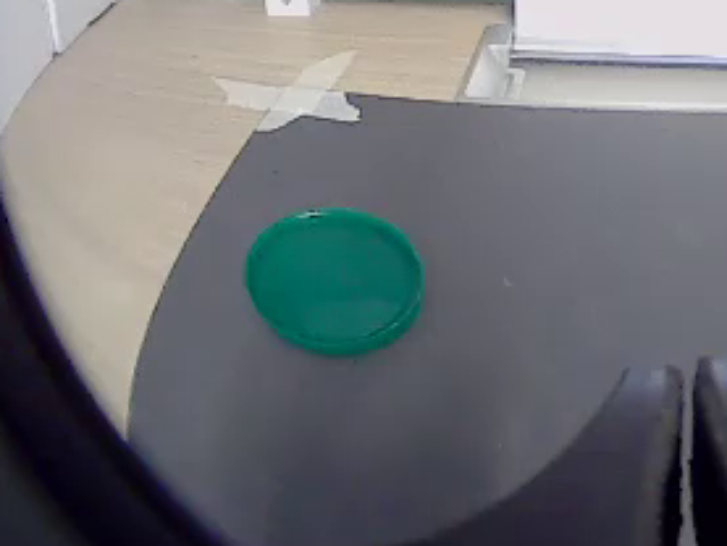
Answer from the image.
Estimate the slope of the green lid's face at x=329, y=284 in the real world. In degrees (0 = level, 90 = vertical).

2 degrees.

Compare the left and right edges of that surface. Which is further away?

The left edge.

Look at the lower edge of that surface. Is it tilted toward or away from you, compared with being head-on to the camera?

Toward me.

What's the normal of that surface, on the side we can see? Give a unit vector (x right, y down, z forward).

(-0.19, -0.71, -0.68)

